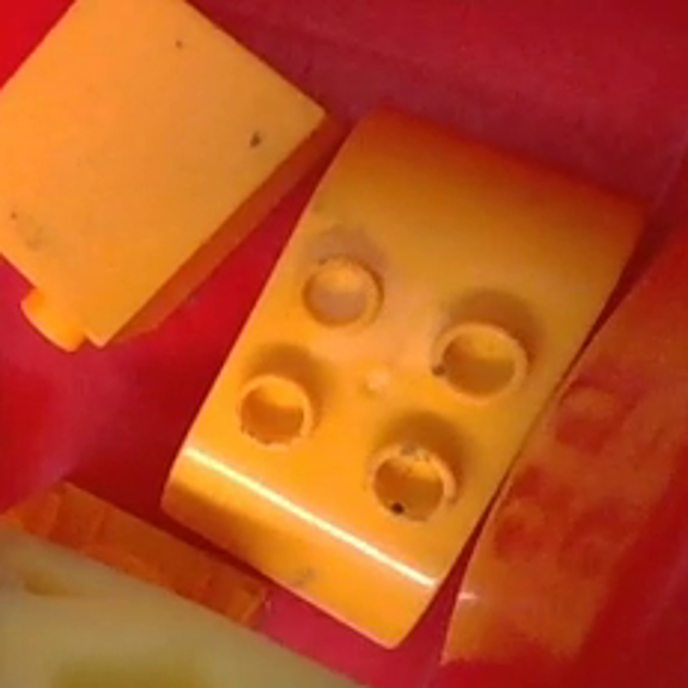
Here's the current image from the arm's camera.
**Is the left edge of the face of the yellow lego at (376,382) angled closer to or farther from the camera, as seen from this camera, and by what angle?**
2 degrees farther from the camera

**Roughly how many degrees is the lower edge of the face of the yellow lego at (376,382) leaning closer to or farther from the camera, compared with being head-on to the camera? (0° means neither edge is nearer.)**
4 degrees farther from the camera

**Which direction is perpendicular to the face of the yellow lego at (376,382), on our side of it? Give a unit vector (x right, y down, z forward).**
(-0.06, 0.05, -1.00)

